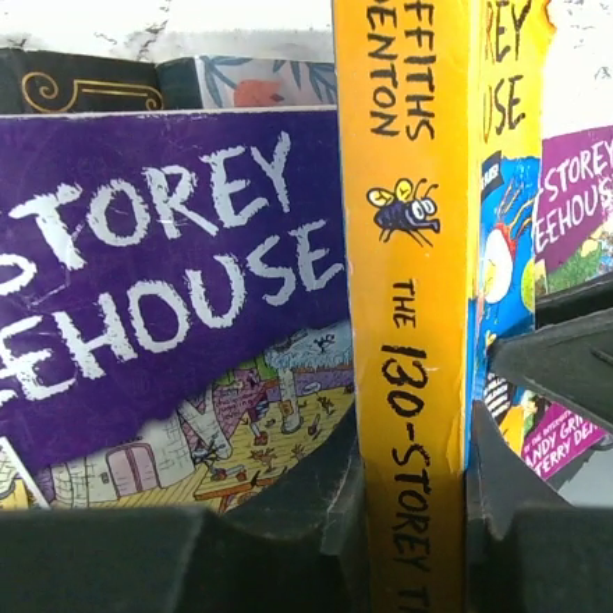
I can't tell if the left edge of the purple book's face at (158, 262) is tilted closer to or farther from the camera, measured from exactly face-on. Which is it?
closer
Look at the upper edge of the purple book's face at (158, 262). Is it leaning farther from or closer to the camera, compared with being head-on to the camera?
closer
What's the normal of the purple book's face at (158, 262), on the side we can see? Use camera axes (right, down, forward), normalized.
(0.37, 0.29, -0.88)
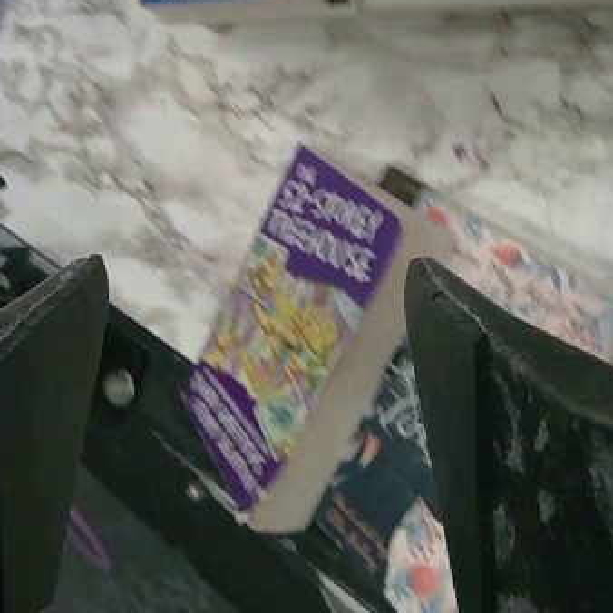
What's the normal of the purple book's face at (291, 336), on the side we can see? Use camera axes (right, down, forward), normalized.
(-0.79, -0.18, -0.59)
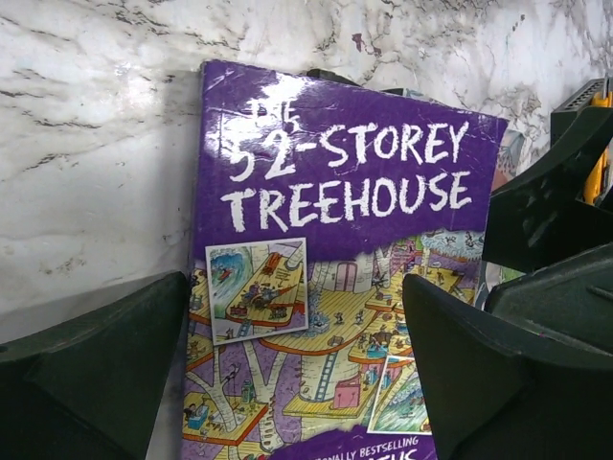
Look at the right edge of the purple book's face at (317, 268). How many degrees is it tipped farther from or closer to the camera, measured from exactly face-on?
farther by 21 deg
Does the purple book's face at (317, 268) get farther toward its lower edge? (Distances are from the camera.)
yes
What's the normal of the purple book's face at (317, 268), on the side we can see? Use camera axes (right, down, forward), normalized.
(0.32, 0.15, -0.94)
